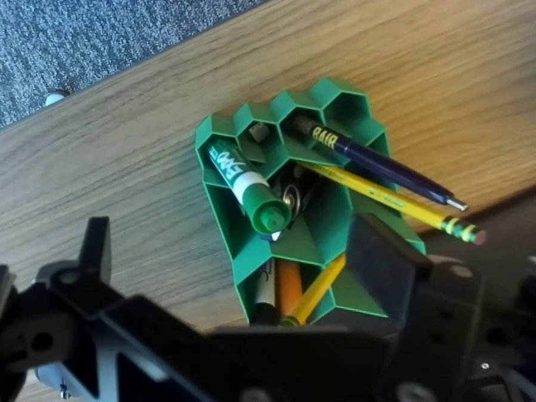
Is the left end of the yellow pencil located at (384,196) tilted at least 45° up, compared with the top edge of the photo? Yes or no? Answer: no
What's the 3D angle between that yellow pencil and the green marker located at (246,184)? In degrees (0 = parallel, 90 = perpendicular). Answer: 15°
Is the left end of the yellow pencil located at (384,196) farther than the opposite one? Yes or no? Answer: yes
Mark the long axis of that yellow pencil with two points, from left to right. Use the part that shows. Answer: (301,159) and (484,240)
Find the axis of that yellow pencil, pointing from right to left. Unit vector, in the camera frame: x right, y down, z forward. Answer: x=-0.57, y=-0.37, z=0.73
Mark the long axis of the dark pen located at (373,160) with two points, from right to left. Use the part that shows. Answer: (466,208) and (292,119)
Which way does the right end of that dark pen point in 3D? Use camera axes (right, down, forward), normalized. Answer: x=0.57, y=0.47, z=-0.67
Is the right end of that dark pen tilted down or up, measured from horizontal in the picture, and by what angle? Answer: 27° down
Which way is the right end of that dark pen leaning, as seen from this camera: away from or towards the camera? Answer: towards
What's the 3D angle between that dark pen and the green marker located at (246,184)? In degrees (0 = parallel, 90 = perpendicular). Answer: 15°
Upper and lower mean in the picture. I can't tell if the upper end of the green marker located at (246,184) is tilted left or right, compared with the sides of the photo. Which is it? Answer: left
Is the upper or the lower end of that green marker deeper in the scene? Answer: upper
